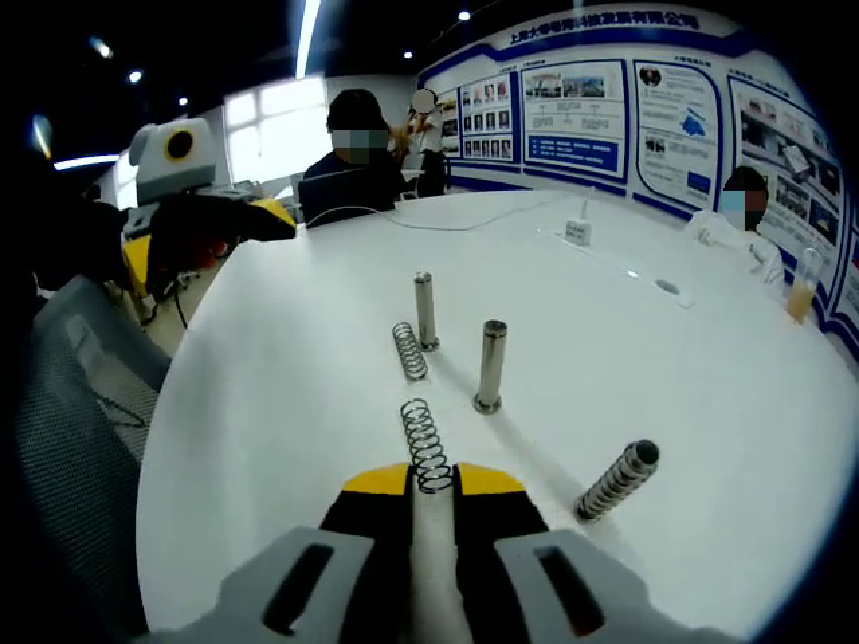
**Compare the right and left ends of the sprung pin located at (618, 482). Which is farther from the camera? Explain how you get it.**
Ends: right (655, 444); left (577, 517)
Axis, left to right (right, down, forward): (-0.03, -0.83, -0.56)
Result: the left end

